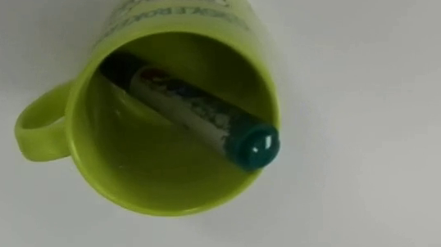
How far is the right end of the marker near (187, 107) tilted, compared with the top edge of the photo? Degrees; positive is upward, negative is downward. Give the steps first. Ends: right (273, 158); left (104, 57)
Result: -31
